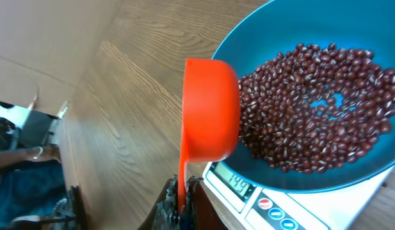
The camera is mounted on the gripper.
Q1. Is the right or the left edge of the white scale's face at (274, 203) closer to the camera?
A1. right

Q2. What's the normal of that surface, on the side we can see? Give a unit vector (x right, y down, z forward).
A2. (-0.68, -0.20, -0.70)

